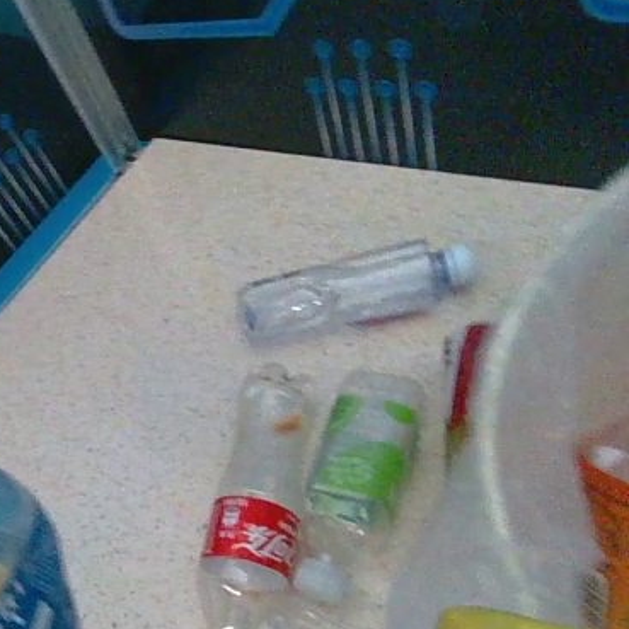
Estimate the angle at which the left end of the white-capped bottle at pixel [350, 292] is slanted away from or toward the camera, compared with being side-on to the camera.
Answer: away by 3°
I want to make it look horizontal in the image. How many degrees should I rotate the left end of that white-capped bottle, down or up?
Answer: turn it up by 13°
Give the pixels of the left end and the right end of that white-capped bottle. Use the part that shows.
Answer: [240, 318] and [475, 263]
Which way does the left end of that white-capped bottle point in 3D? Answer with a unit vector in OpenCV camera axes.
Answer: x=-0.97, y=0.21, z=0.10
